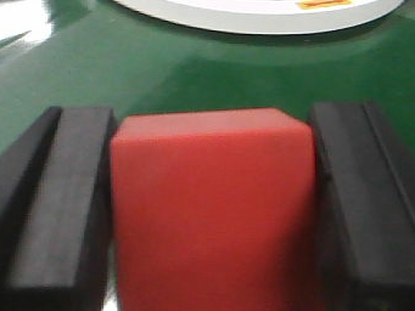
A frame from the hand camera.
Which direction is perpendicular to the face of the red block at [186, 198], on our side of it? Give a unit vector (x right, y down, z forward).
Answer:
(0.07, 0.42, -0.91)
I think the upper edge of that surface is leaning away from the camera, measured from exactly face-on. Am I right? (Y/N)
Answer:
N
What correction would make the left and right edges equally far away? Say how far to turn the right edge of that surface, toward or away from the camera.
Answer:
turn it toward the camera by 3 deg
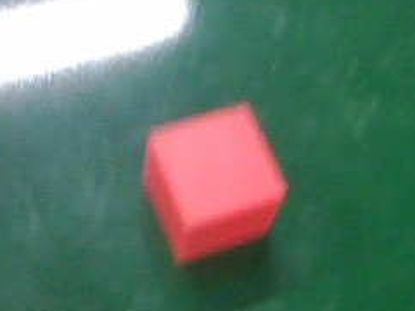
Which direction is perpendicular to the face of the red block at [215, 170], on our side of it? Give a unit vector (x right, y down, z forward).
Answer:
(0.08, -0.40, -0.91)
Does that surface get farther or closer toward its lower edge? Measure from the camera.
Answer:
closer
